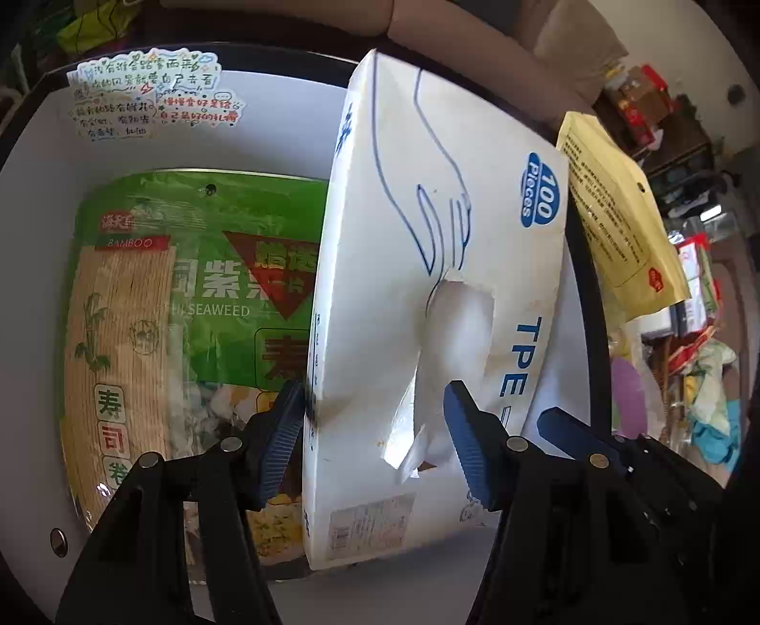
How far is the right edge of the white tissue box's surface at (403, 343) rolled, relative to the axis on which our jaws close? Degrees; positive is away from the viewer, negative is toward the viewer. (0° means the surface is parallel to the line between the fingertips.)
21
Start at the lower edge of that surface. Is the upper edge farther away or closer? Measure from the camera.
closer
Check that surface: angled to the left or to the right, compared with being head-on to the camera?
right
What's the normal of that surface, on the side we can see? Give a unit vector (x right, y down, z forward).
x=0.39, y=0.15, z=-0.91
